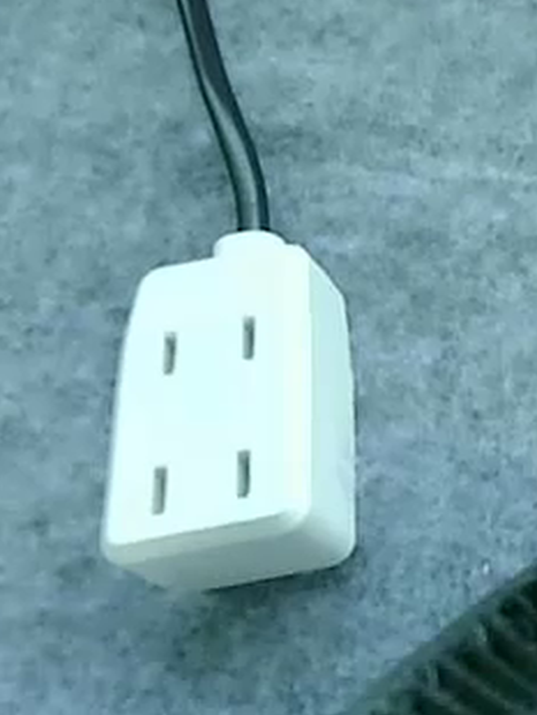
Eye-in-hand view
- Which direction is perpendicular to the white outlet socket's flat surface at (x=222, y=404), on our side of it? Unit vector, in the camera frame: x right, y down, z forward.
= (-0.38, -0.41, -0.83)
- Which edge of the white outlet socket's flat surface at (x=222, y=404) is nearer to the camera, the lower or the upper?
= Lower
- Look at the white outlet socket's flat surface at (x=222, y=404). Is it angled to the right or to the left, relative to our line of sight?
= Left
